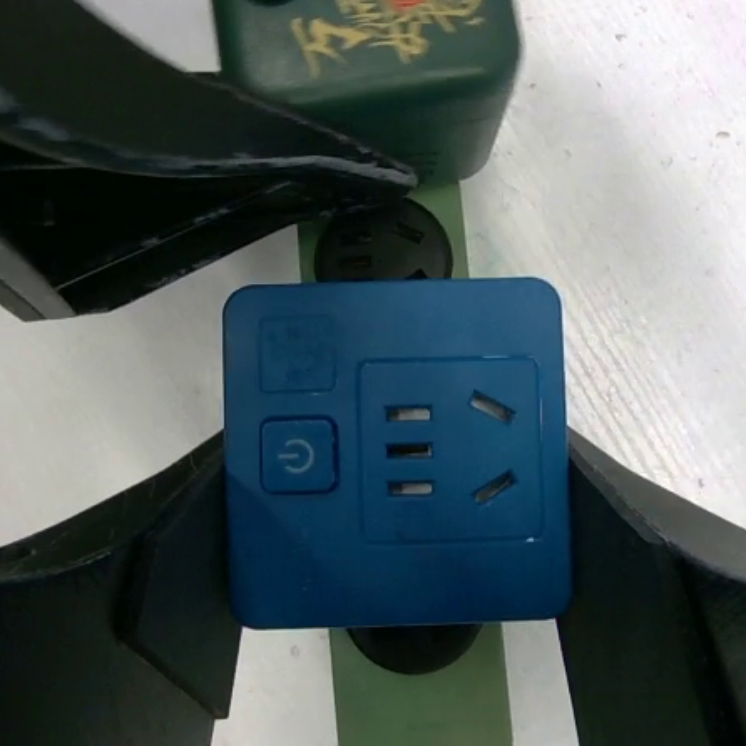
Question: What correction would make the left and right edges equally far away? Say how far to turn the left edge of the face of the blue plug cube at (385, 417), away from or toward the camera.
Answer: Turn it 2 degrees toward the camera.

